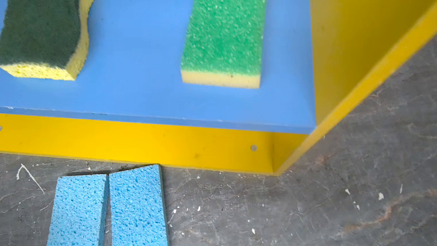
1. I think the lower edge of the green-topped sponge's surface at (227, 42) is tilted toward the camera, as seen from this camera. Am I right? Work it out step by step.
Normal (right, down, forward): (-0.02, -0.45, -0.89)
Result: Yes
